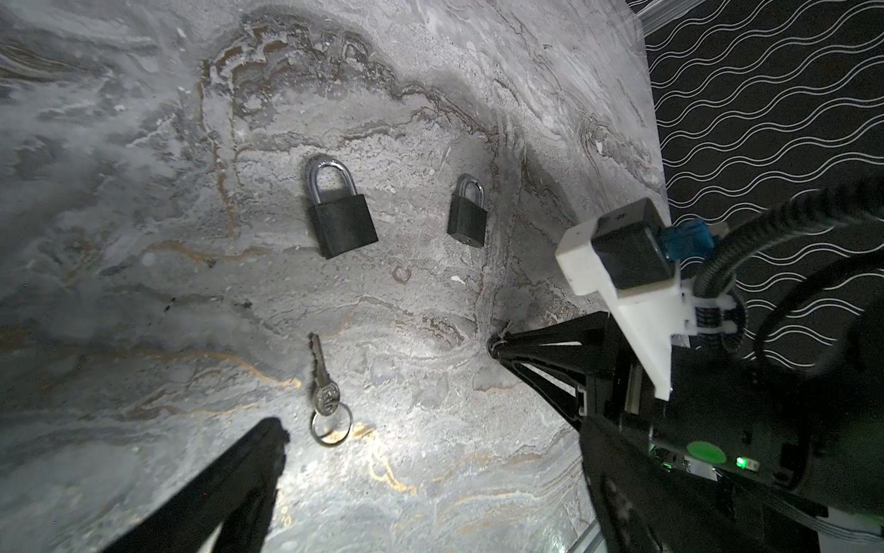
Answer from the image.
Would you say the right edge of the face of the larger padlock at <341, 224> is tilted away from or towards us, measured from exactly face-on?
Away

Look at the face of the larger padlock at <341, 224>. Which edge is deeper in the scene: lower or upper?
Upper

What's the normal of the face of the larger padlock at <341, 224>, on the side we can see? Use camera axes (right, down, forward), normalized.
x=0.65, y=-0.08, z=-0.76

